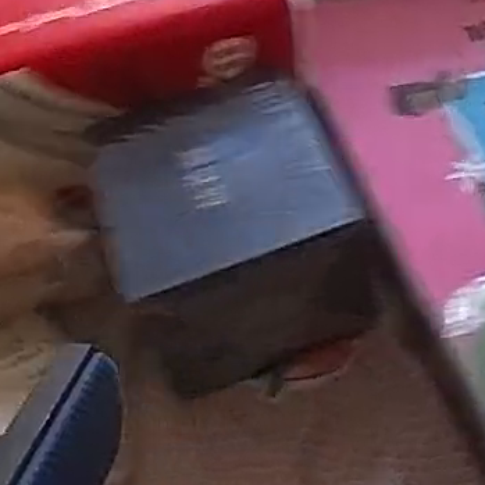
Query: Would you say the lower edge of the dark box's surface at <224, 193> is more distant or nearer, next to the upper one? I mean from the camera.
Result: Nearer
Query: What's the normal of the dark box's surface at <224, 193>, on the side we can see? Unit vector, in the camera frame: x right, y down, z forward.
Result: [-0.15, -0.54, -0.83]
